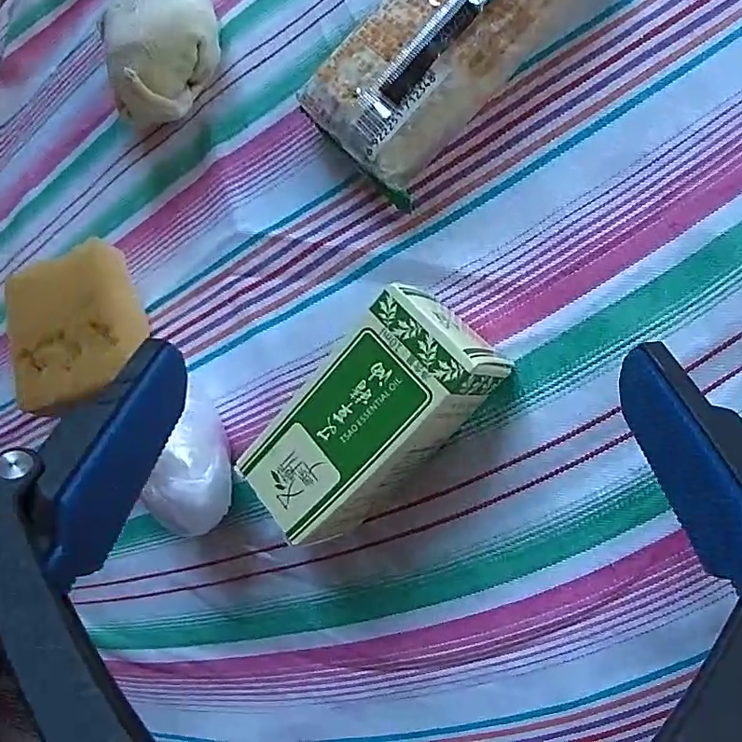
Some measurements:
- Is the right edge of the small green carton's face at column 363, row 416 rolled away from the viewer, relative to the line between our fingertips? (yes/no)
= no
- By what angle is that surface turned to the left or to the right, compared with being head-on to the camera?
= left by 30 deg
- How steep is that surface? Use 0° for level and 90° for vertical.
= 3 deg
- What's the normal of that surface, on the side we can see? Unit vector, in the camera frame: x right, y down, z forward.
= [-0.49, -0.06, -0.87]
